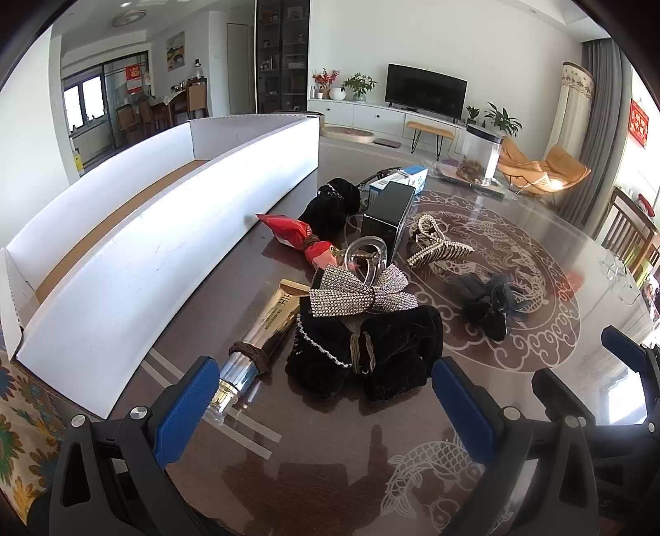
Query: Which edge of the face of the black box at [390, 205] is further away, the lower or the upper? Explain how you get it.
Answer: Normal (right, down, forward): x=0.03, y=-0.75, z=-0.66
Result: Upper
